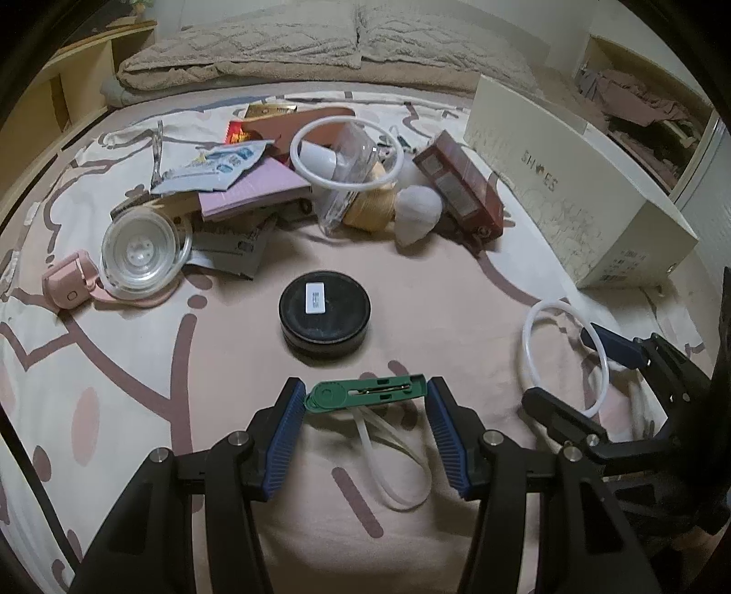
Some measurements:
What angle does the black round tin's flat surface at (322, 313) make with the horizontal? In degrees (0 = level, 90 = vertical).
1 degree
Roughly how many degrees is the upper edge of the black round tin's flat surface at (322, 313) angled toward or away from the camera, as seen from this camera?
33 degrees away from the camera
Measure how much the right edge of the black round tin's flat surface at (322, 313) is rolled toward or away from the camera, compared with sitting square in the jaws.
6 degrees away from the camera
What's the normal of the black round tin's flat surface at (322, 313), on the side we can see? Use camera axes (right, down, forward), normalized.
x=0.13, y=-0.60, z=-0.79
